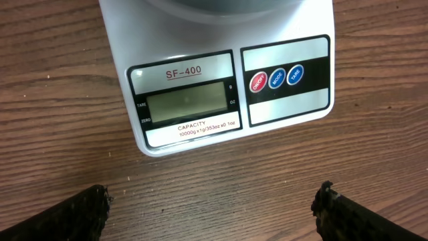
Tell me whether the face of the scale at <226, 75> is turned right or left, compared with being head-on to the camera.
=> Right.
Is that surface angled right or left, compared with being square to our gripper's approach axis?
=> Right.
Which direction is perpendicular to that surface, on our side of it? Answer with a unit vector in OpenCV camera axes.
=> [0.21, 0.24, -0.95]
